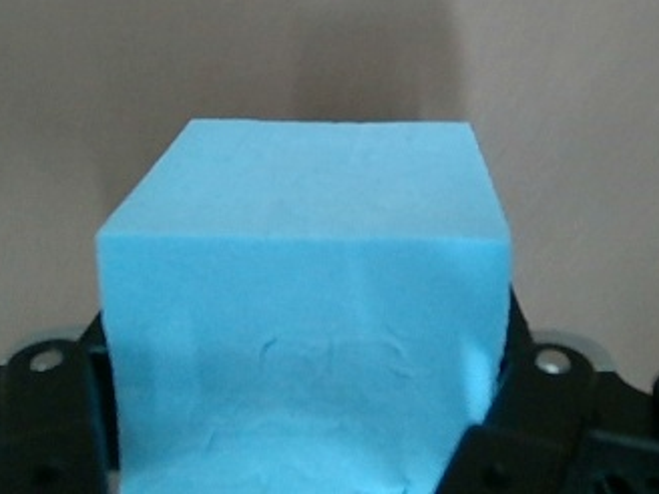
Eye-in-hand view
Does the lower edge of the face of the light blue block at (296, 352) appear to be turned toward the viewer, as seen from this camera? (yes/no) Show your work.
Normal (right, down, forward): [-0.04, 0.41, -0.91]
Result: no
